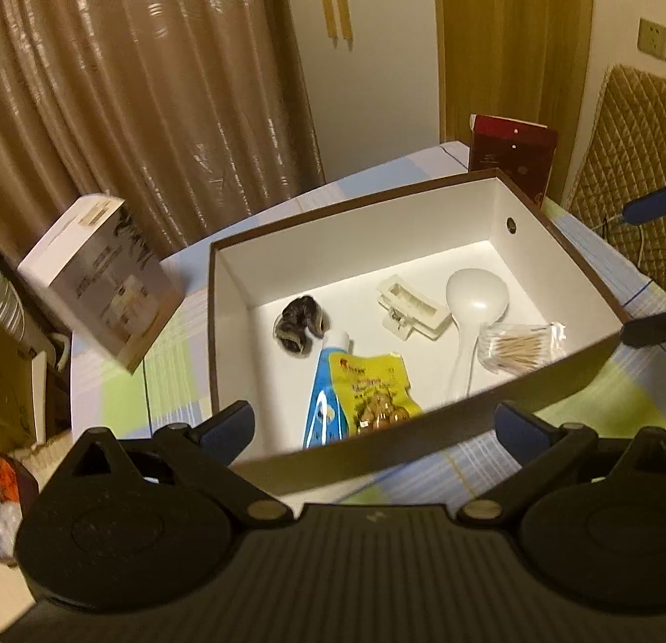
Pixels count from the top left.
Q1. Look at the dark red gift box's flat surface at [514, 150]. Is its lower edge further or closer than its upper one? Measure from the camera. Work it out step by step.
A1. Normal (right, down, forward): [-0.39, 0.74, -0.54]
Result: Further.

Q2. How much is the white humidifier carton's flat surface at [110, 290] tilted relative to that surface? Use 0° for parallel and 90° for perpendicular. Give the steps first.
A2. Normal (right, down, forward): [0.90, 0.24, -0.37]
Other normal: [-0.39, 0.74, -0.54]
Result: 89°.

